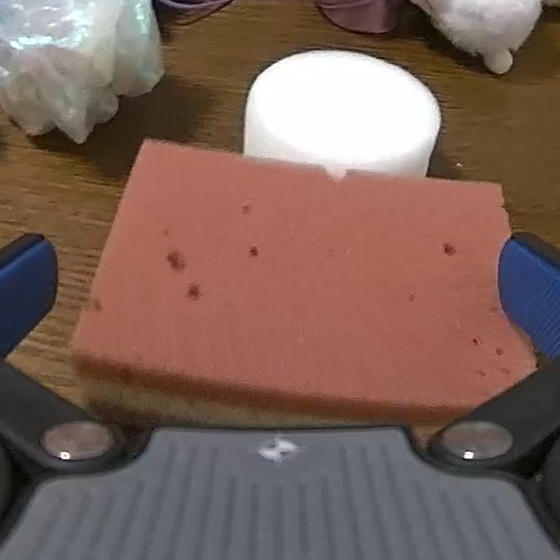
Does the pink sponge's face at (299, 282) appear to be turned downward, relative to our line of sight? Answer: No
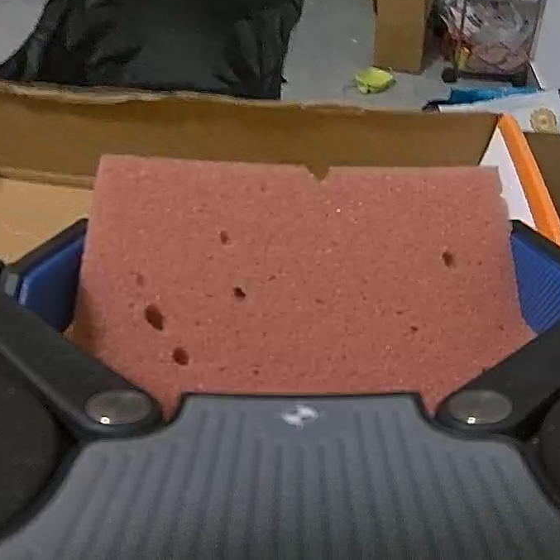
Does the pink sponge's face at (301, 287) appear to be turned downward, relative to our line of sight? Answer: No
